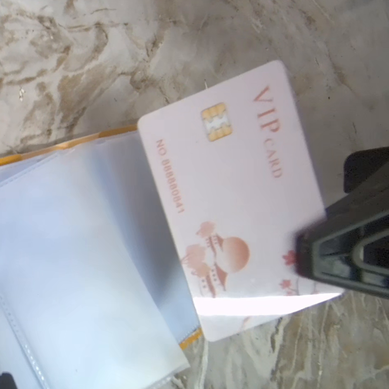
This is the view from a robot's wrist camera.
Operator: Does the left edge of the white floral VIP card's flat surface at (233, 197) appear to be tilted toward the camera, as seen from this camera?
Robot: Yes.
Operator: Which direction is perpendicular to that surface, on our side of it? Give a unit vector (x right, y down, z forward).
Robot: x=0.55, y=-0.04, z=-0.84
